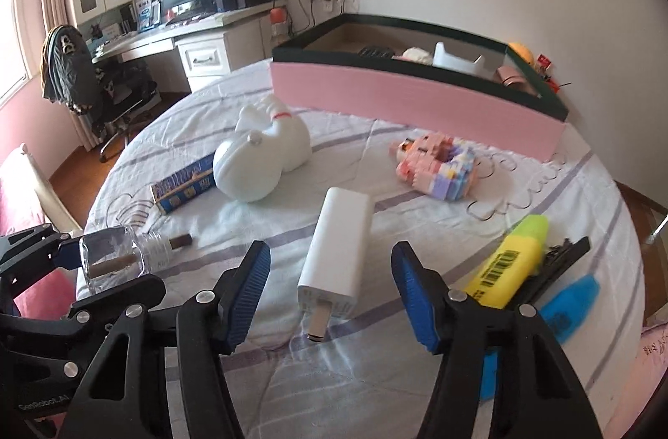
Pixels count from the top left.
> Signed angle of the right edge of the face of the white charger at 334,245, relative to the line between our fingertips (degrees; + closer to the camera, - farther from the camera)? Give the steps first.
Normal (right, down, forward): [-0.02, -0.60, -0.80]
Line between the fingertips: [1.00, 0.00, 0.02]
Result: 2
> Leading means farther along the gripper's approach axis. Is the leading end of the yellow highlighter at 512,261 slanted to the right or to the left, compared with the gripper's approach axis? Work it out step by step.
Ends: upper 542,214; lower 478,305
Axis, lower to upper (right, down, forward): [0.83, -0.48, 0.29]
Fingers: [-0.02, -0.39, 0.92]
Result: To the right.
